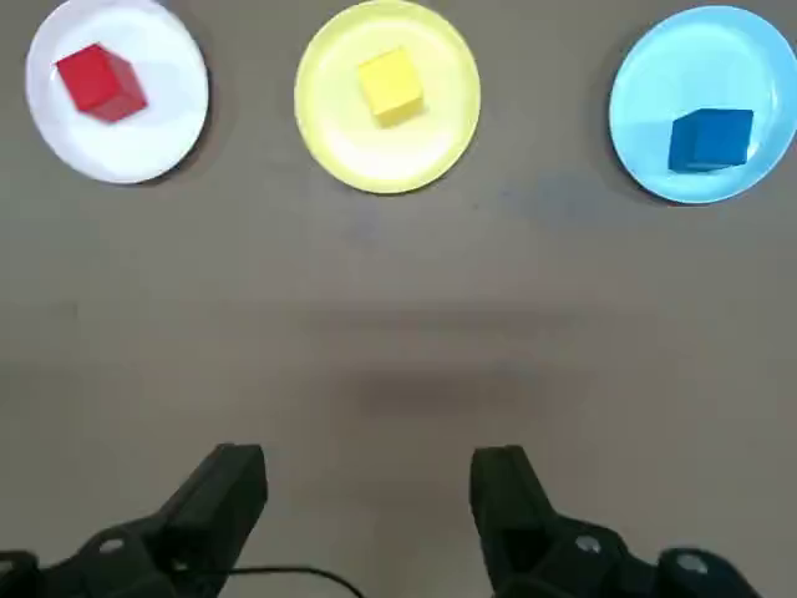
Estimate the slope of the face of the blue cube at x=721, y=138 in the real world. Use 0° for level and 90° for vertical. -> 3 degrees
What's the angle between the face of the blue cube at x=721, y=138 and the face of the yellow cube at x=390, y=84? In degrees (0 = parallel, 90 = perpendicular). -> 1 degree
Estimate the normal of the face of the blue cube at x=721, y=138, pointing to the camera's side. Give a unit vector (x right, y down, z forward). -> (-0.06, 0.13, -0.99)
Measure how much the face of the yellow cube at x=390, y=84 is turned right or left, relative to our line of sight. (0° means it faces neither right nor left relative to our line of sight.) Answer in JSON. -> {"direction": "left", "degrees": 4}
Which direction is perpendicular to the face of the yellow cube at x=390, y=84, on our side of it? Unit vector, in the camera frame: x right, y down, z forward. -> (-0.05, 0.13, -0.99)
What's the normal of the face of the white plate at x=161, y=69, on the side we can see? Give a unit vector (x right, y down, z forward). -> (-0.04, 0.10, -0.99)
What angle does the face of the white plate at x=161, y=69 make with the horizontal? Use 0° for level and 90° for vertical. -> 3 degrees
